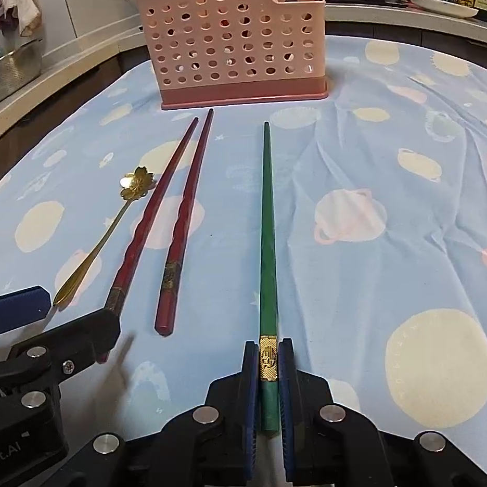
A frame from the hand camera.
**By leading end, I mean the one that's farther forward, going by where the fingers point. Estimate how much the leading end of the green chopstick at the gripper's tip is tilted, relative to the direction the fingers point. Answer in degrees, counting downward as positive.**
-34

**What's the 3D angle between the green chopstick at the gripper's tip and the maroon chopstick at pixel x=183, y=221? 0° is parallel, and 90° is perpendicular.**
3 degrees

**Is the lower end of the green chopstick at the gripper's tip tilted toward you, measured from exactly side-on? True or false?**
true

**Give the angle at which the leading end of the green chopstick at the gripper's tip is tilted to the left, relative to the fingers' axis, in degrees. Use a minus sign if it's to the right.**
1

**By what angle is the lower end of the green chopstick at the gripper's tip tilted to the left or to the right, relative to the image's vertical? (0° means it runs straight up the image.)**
0 degrees

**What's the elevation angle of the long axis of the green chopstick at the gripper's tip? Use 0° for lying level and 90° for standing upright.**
3 degrees

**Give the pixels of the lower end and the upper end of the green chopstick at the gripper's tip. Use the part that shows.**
x=269, y=433 and x=267, y=122

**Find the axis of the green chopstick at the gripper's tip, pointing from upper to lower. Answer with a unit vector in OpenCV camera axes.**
x=-0.05, y=0.69, z=-0.72

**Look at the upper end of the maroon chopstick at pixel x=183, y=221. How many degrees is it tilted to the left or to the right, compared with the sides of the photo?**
12 degrees to the right

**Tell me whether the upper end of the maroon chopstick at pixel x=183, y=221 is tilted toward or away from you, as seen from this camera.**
away from me

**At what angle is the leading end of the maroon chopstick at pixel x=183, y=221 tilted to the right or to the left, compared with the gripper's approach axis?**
3 degrees to the left

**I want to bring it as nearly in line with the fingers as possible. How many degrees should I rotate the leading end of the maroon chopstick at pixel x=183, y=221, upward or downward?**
turn it 37 degrees downward

